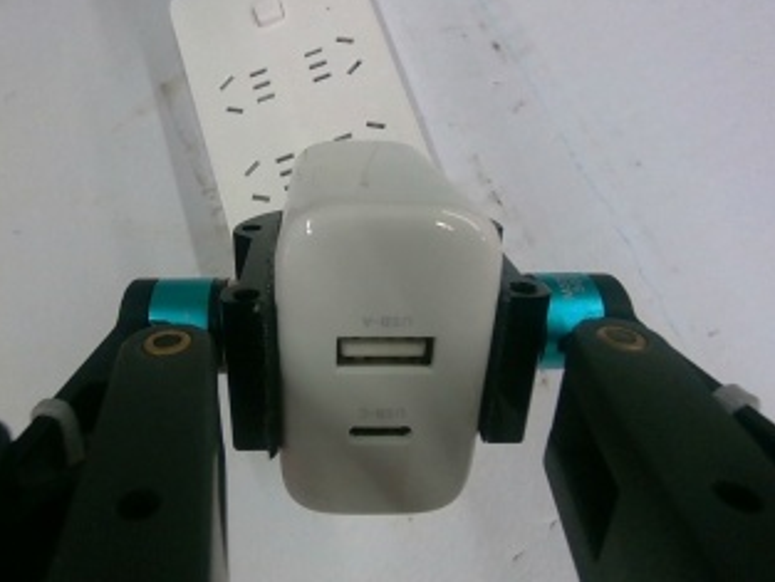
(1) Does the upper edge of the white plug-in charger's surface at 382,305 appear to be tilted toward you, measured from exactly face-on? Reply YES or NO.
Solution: YES
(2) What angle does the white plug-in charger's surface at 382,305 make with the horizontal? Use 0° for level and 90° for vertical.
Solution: 34 deg
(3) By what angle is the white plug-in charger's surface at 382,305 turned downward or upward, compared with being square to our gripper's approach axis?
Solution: Downward by 5 deg
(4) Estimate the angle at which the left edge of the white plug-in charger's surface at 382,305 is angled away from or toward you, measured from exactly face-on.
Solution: Toward me by 5 deg
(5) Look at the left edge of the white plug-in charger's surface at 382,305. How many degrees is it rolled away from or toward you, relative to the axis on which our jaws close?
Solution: Away from me by 2 deg
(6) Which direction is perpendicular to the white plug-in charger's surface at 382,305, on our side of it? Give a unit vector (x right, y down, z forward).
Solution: x=0.09, y=0.40, z=-0.91
